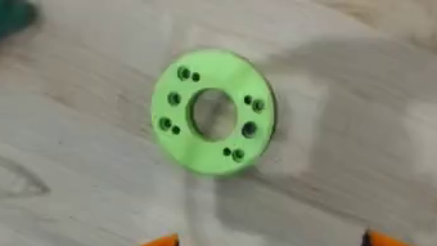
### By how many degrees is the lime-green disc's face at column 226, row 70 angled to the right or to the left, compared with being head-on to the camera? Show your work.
Normal (right, down, forward): [-0.13, 0.05, -0.99]
Result: Left by 6 degrees

